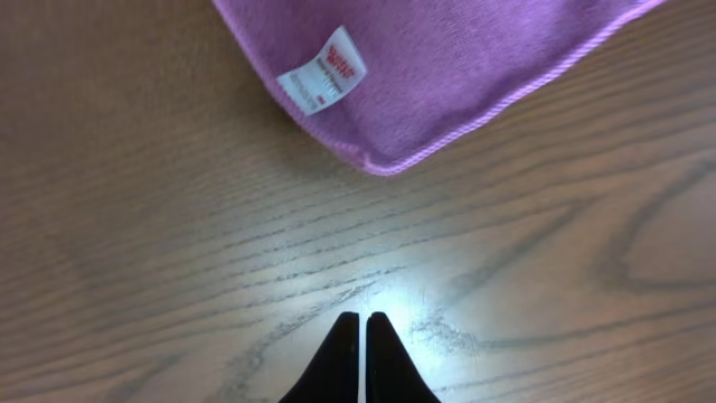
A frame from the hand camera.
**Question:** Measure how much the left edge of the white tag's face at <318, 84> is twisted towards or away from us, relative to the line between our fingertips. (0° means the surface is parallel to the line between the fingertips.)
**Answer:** 9 deg towards us

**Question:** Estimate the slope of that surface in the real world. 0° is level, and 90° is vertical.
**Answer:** 11 deg

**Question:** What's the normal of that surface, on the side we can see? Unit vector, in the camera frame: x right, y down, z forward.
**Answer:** [0.14, 0.07, -0.99]

